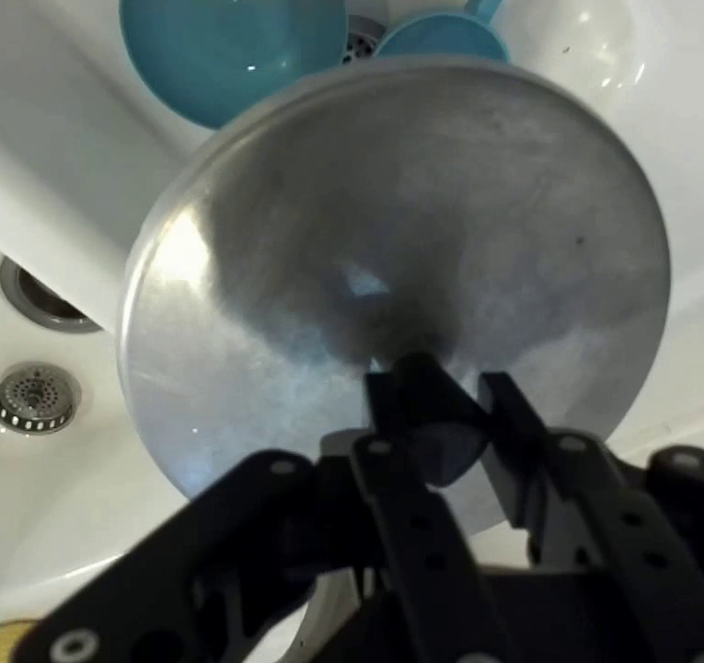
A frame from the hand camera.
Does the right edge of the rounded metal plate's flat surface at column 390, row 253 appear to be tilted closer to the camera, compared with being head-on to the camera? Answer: nope
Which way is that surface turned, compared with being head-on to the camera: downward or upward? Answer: down
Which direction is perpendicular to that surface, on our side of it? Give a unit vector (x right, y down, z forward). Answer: x=0.16, y=0.54, z=-0.83
